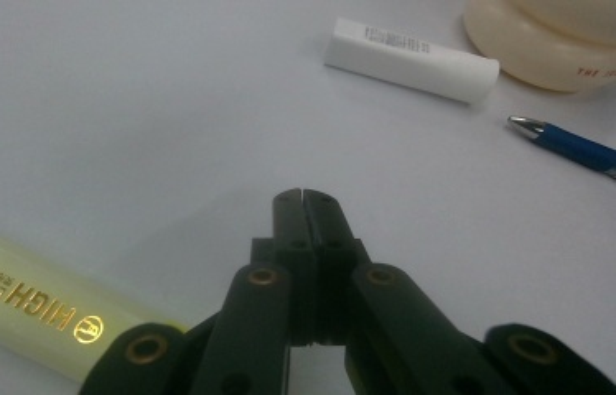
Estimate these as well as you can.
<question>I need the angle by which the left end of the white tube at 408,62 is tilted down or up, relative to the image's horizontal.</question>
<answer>15 deg up</answer>
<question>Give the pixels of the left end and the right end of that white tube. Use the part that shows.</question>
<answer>330,40 and 494,86</answer>
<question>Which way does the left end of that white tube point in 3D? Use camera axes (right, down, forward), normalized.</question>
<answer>x=-0.96, y=-0.28, z=-0.06</answer>
